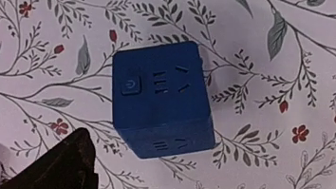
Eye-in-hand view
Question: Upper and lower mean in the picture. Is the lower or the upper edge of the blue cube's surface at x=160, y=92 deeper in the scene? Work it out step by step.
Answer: Normal (right, down, forward): [-0.12, -0.42, -0.90]
Result: Upper

